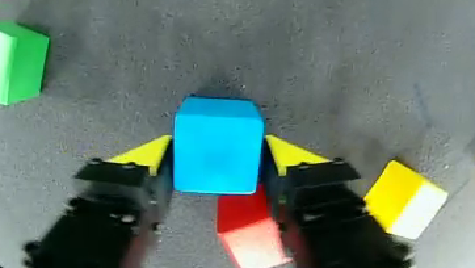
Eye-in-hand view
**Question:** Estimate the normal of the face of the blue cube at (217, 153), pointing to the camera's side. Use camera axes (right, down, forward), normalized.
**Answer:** x=0.07, y=0.33, z=-0.94

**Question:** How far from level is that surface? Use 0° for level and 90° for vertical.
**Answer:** 1 degree

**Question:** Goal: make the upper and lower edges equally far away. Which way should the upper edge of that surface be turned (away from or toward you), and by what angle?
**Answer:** turn it away from me by 23 degrees

